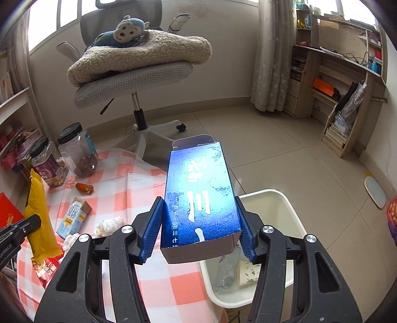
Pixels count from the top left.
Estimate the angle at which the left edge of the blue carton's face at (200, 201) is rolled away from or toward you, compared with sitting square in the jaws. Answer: Away by 10 deg.
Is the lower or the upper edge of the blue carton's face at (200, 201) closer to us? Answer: Lower.
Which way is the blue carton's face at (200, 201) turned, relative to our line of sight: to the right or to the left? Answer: Left.
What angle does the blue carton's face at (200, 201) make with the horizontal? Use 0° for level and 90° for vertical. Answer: 8 deg.
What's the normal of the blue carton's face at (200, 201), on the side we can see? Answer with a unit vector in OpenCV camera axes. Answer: (-0.18, -0.75, -0.64)
